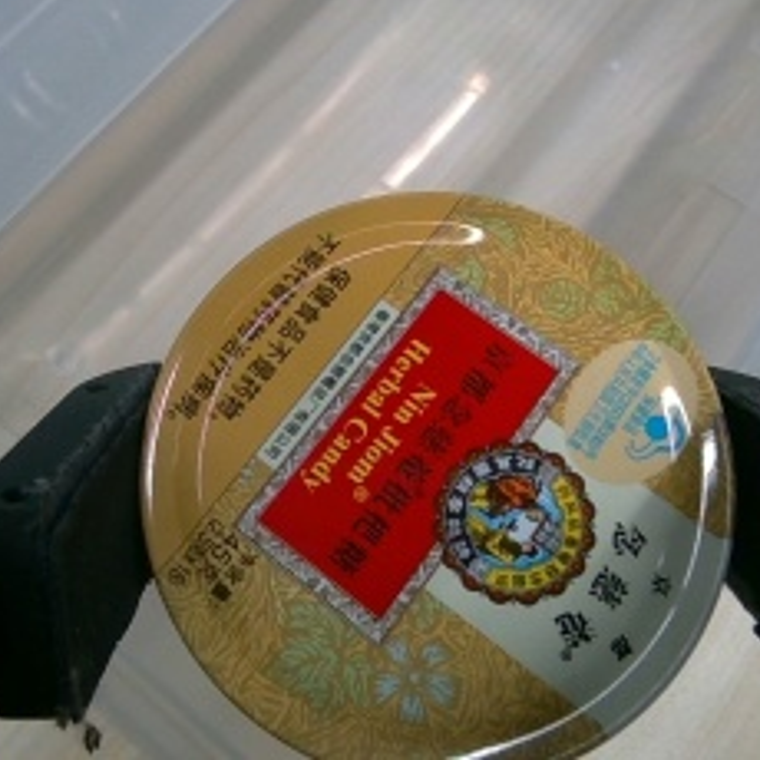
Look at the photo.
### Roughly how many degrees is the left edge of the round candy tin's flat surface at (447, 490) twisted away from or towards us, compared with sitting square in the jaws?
0 deg

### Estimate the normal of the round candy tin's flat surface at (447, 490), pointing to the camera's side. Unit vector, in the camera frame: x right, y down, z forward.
(0.02, -0.16, -0.99)

